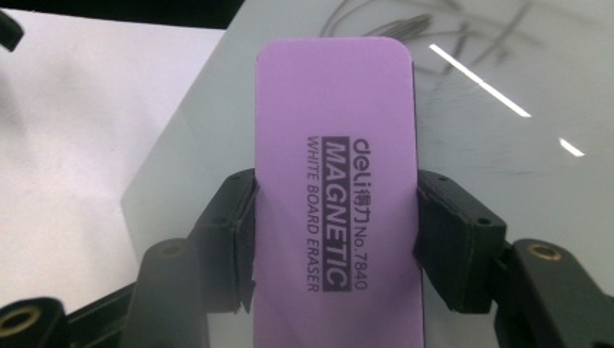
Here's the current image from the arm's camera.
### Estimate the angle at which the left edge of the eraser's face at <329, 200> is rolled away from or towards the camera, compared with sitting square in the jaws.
7° away from the camera

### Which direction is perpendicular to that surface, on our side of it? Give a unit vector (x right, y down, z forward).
[-0.11, -0.07, -0.99]

